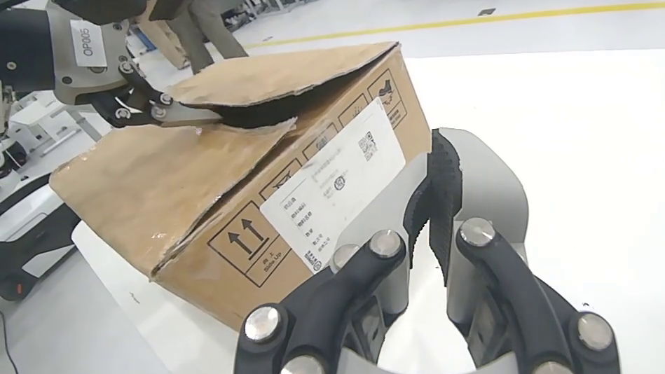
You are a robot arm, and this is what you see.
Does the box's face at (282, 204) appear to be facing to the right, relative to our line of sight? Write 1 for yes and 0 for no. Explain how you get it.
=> Normal (right, down, forward): [0.62, 0.17, -0.77]
Result: 1
